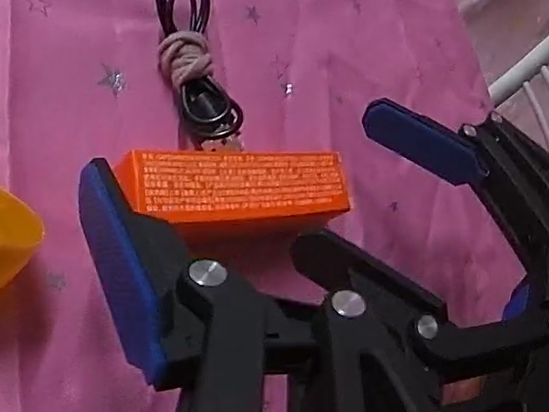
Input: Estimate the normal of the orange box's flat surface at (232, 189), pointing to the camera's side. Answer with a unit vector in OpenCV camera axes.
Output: x=0.62, y=-0.29, z=-0.73
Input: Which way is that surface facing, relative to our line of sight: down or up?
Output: up
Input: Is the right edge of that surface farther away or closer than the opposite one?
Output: farther away
